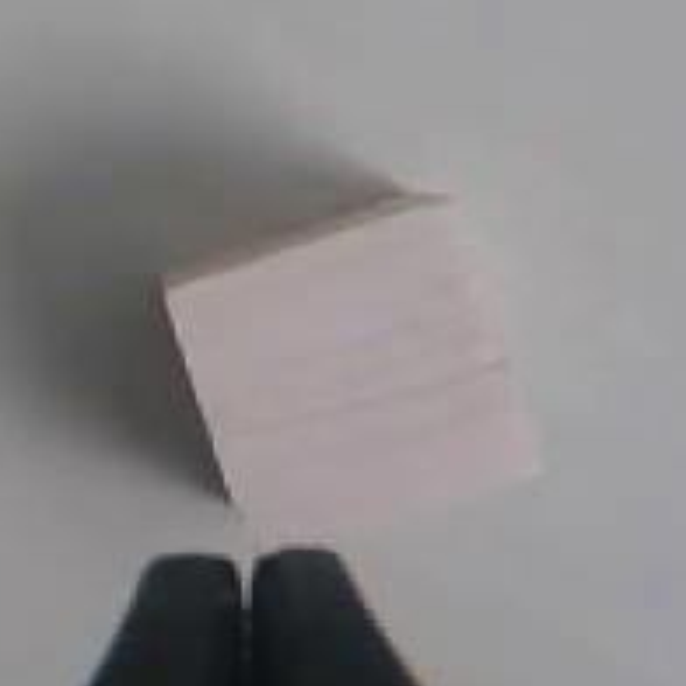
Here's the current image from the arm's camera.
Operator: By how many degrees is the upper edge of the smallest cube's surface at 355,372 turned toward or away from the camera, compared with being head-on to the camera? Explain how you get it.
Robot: Normal (right, down, forward): [0.07, 0.05, -1.00]
Result: toward by 4°
